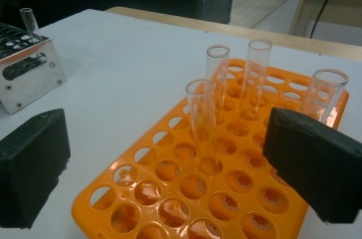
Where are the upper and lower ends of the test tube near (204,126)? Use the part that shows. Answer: (198,79) and (209,175)
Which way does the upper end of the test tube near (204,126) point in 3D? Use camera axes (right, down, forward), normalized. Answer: x=-0.15, y=-0.71, z=-0.69
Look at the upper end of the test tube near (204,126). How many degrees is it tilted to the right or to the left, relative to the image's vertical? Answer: 7 degrees left
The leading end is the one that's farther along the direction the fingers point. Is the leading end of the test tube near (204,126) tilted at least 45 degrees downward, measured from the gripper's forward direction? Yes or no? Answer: yes
